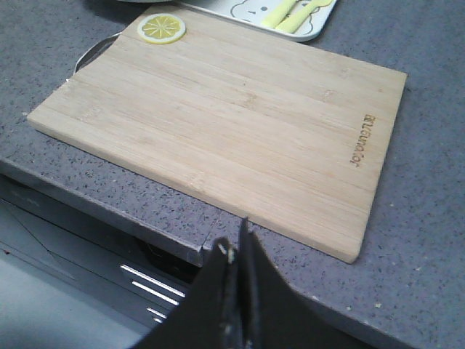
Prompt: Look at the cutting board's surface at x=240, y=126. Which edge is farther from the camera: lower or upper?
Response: the upper edge

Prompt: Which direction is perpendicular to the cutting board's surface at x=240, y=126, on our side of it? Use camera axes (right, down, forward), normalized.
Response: [0.03, -0.56, -0.83]

